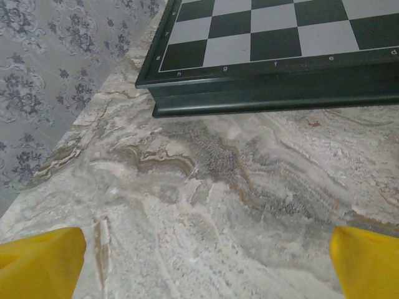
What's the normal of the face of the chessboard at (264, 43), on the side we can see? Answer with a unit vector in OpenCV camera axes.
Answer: x=-0.23, y=-0.54, z=-0.81
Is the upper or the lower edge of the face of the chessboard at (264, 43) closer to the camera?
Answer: Lower
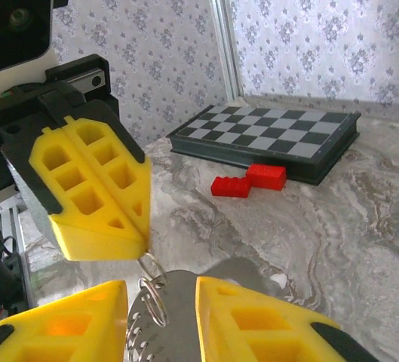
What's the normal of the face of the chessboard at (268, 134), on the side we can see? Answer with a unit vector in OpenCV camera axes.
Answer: x=-0.23, y=-0.80, z=-0.56
